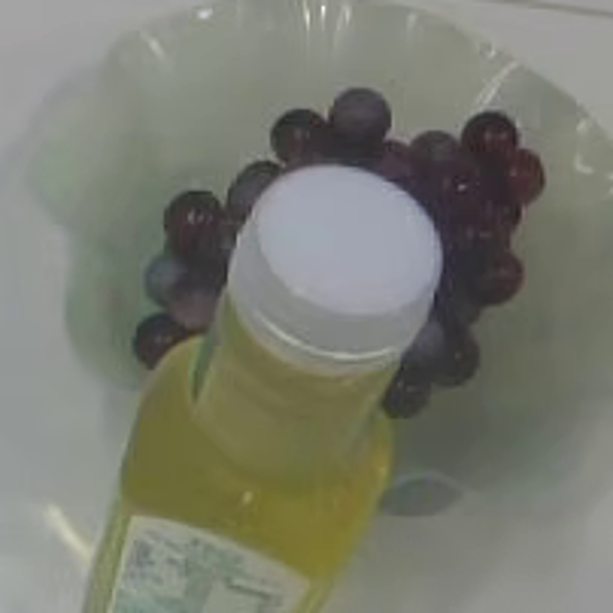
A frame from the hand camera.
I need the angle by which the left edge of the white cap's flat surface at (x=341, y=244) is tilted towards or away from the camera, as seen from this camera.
16° towards.
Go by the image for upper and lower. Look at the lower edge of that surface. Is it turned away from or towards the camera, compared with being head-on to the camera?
Towards.
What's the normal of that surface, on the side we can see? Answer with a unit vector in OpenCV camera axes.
[0.21, -0.50, -0.84]
